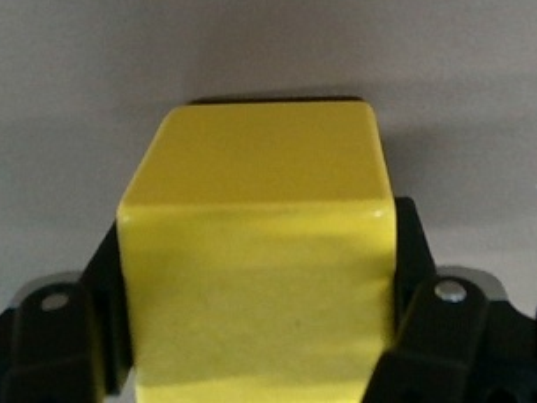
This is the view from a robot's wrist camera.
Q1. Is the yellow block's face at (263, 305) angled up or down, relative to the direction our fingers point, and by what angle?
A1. Down by 4 degrees

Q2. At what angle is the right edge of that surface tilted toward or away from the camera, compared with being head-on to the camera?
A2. Toward the camera by 4 degrees

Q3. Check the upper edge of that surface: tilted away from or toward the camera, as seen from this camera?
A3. Toward the camera

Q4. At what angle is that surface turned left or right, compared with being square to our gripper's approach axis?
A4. 0 degrees

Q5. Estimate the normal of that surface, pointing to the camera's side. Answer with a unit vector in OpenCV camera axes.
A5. (-0.06, 0.47, -0.88)

